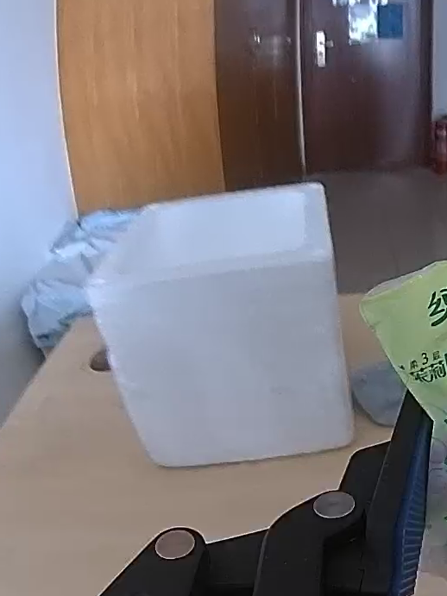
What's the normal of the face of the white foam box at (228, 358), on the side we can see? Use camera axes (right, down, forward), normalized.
(-0.13, 0.45, -0.88)
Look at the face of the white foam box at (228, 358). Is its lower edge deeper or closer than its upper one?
Deeper
